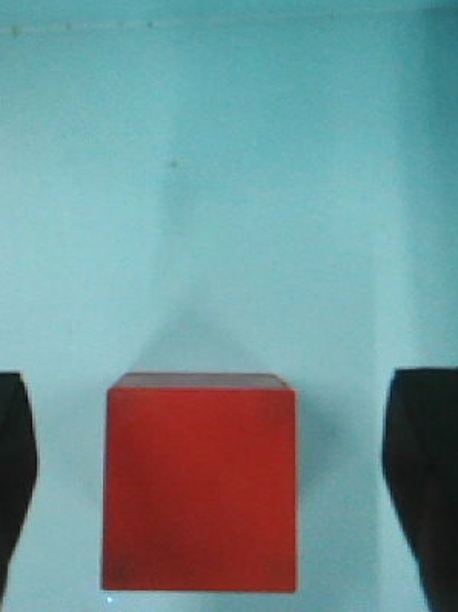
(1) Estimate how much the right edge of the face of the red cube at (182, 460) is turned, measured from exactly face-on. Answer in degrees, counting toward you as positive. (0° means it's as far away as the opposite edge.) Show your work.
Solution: Normal (right, down, forward): (0.09, -0.03, -1.00)
Result: -2
